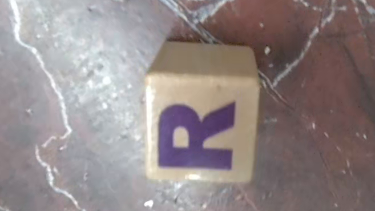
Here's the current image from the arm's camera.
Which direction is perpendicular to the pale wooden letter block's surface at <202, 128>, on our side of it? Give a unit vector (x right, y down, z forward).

[-0.08, 0.41, -0.91]

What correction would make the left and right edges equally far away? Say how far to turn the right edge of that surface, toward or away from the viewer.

Turn it away from the viewer by 3°.

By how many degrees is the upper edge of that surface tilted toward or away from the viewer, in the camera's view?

Toward the viewer by 27°.

